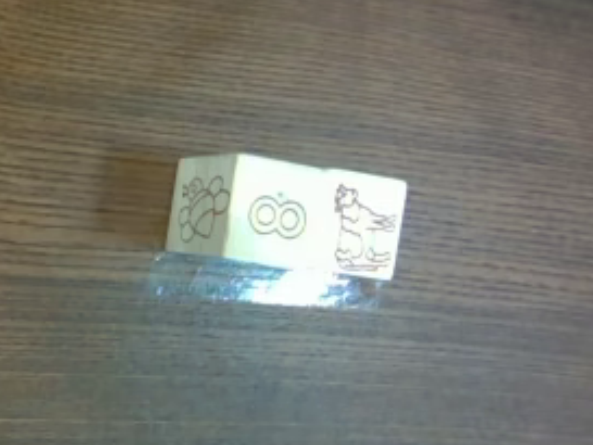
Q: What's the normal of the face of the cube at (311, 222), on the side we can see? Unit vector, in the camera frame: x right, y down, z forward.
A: [0.64, 0.05, -0.76]
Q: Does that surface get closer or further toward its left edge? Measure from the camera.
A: Closer.
